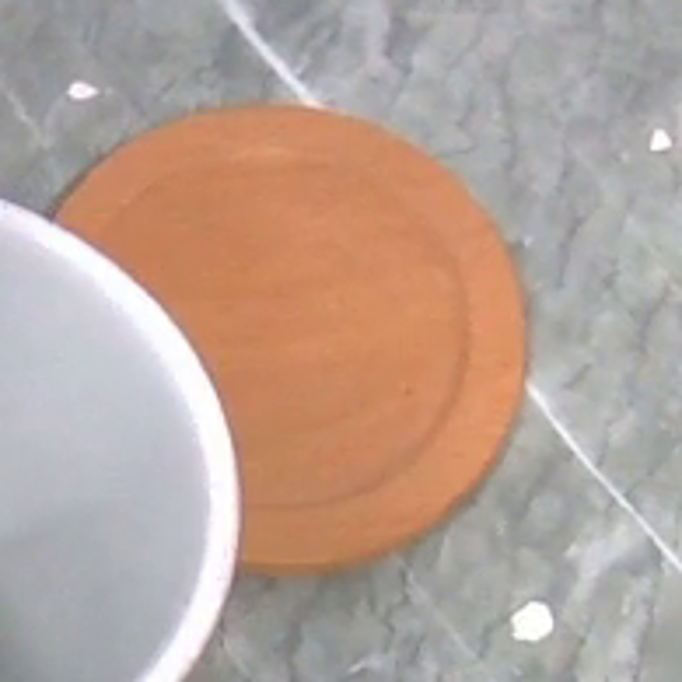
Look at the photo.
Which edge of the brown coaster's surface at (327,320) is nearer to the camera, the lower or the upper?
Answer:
the lower edge
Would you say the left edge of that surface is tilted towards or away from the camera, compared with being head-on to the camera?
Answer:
towards the camera
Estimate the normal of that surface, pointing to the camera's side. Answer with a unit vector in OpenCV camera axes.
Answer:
[0.25, -0.44, -0.86]
